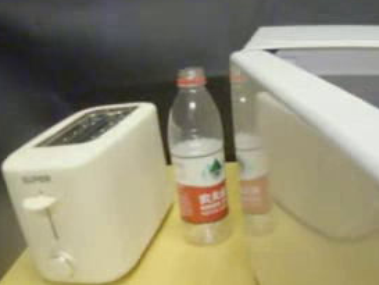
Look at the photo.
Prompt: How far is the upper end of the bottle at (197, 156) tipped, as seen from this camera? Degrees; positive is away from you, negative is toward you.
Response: -9

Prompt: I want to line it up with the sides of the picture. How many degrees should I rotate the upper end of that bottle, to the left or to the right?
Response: turn it 5° right

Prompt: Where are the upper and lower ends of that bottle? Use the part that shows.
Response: (192, 67) and (207, 245)

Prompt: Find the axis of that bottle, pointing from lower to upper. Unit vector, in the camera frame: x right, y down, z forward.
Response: x=-0.08, y=-0.99, z=-0.12

